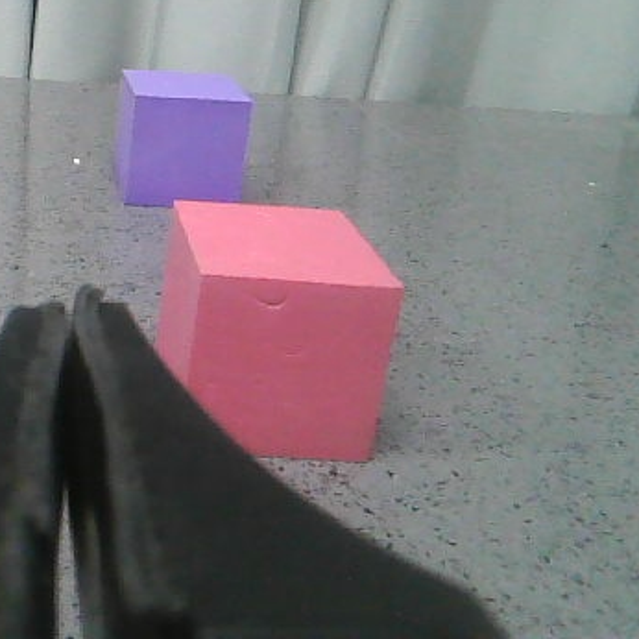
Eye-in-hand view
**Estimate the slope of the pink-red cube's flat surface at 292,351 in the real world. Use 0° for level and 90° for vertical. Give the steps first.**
Normal (right, down, forward): x=0.24, y=0.47, z=-0.85
Up: x=0.17, y=-0.88, z=-0.44
Result: 90 degrees

